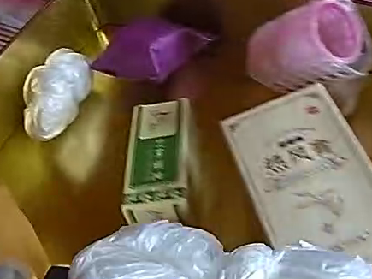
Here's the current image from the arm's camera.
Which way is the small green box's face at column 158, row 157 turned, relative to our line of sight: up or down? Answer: up
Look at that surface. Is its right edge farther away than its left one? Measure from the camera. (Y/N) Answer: N
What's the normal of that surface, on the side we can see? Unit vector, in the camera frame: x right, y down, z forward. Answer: x=-0.22, y=-0.65, z=-0.73
